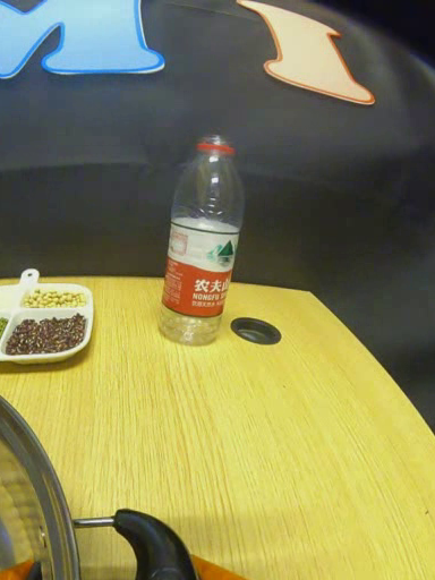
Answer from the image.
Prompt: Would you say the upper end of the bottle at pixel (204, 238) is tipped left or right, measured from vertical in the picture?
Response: right

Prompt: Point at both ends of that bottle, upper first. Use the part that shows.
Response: (216, 135) and (185, 343)

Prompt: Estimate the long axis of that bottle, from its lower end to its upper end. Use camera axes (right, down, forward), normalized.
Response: (0.19, -0.96, -0.21)

